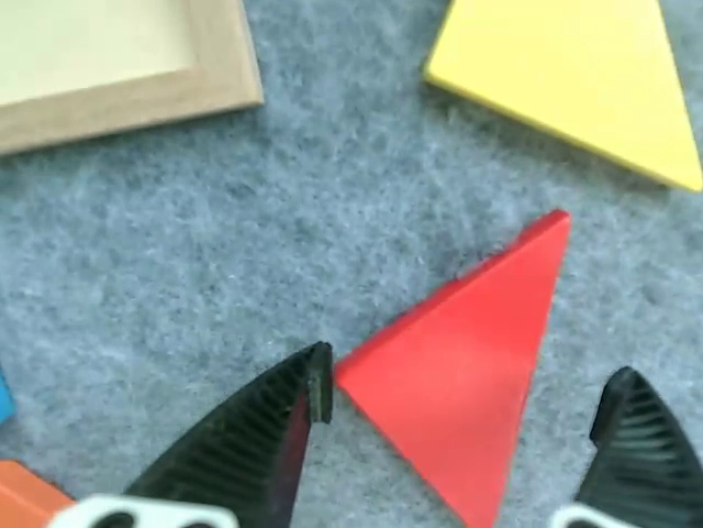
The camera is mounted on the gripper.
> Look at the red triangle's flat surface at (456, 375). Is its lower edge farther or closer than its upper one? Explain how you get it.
Normal (right, down, forward): [0.05, 0.29, -0.96]
Result: Farther
